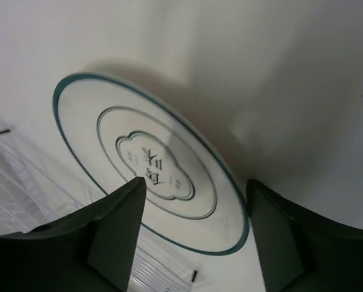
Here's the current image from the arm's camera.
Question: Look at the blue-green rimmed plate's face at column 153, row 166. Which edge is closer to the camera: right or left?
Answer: right

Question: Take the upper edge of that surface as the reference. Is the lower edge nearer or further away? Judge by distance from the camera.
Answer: further away

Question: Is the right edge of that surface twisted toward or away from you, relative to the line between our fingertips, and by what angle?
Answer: toward by 31 degrees

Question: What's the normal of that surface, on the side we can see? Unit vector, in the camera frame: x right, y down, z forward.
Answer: x=-0.55, y=0.60, z=-0.59

